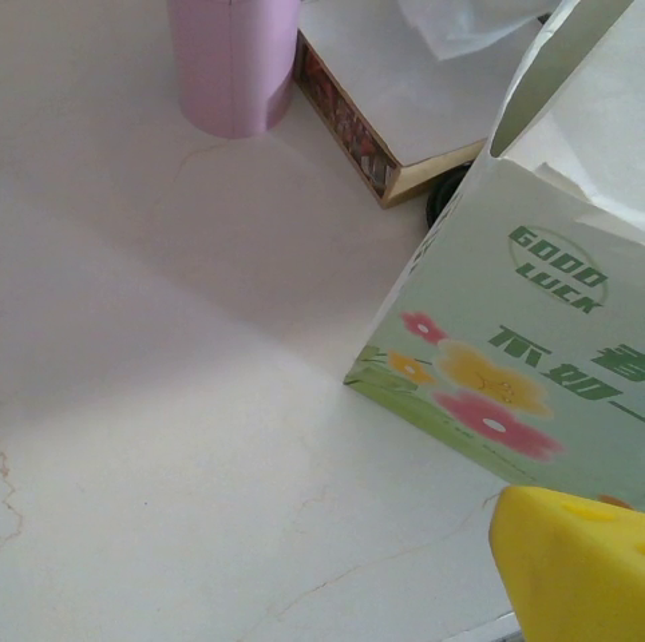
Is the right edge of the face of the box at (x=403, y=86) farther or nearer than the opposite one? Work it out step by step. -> Normal (right, down, forward): [0.15, -0.31, -0.94]
Result: farther
